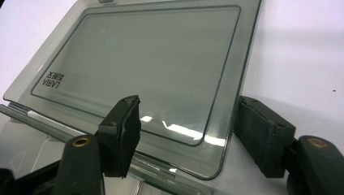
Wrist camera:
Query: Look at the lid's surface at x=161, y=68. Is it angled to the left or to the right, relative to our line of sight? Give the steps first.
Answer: Normal (right, down, forward): x=-0.35, y=-0.35, z=-0.87
Result: to the left
